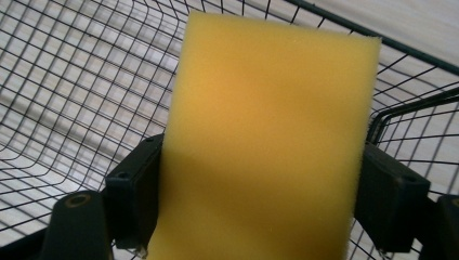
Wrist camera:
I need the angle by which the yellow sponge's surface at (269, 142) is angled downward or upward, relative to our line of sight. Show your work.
Normal (right, down, forward): (-0.07, 0.02, -1.00)
Result: Down by 4 degrees
